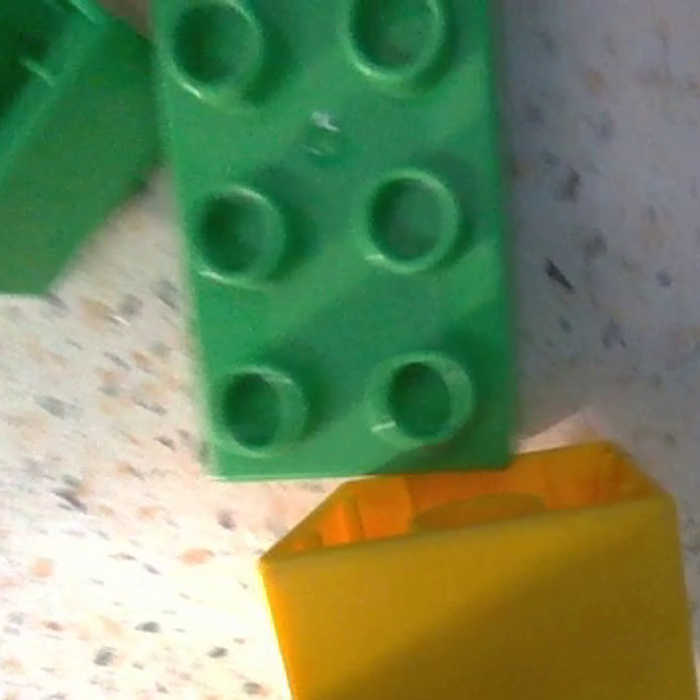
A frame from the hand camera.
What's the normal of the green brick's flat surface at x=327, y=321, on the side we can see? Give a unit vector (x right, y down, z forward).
[-0.29, 0.05, -0.96]
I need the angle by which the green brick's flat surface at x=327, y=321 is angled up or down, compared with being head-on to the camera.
1° down
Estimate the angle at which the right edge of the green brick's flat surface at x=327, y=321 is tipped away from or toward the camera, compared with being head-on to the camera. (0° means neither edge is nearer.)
18° toward
